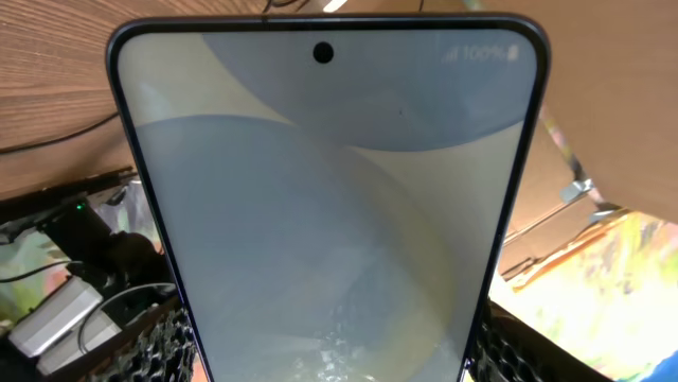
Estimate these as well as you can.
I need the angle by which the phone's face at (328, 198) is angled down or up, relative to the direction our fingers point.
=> down by 3°
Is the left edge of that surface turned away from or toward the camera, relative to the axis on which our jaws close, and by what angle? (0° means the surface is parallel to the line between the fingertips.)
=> 0°
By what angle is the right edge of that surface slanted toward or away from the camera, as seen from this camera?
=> toward by 2°
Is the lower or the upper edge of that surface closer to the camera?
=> upper
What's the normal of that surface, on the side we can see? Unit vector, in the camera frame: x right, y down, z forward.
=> (-0.01, 0.48, -0.88)
